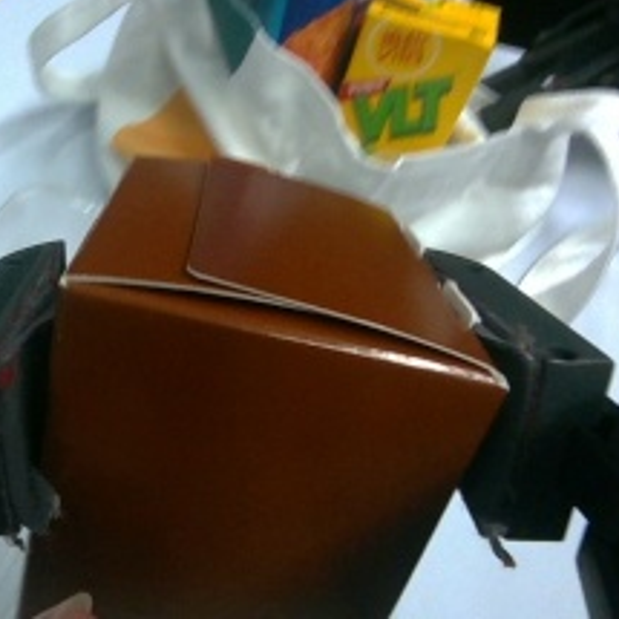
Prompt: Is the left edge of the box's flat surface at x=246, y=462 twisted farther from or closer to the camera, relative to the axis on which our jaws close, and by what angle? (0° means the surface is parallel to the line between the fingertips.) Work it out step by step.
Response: Normal (right, down, forward): x=0.11, y=0.42, z=-0.90
Line between the fingertips: x=0.98, y=-0.01, z=0.20
Result: 4° farther

